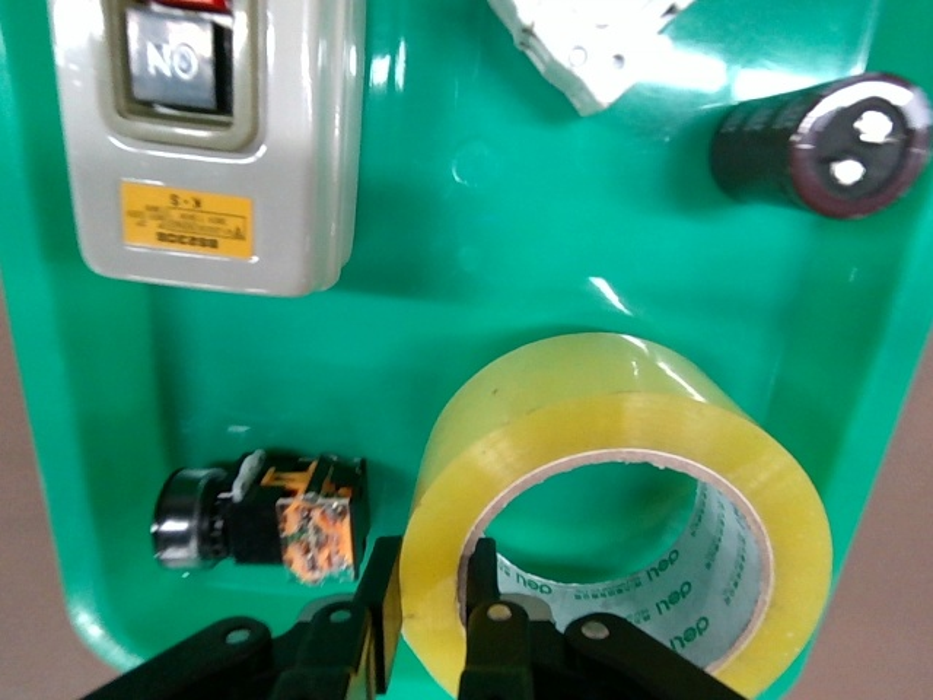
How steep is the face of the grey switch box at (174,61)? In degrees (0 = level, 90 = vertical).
4 deg
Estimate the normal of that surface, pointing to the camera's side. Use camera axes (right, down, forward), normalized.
(-0.01, 0.28, -0.96)
